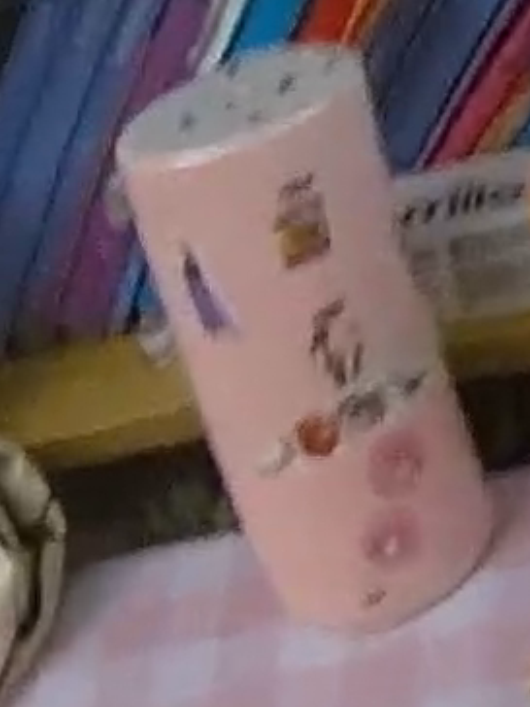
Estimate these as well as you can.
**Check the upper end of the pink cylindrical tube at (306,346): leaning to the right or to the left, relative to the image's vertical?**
Left.

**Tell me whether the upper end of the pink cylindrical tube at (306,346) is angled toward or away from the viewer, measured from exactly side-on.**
Toward.

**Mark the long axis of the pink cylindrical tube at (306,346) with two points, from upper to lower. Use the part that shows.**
(226,63) and (411,620)

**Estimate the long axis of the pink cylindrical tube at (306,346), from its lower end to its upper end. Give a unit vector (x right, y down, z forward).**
(-0.33, -0.85, -0.41)

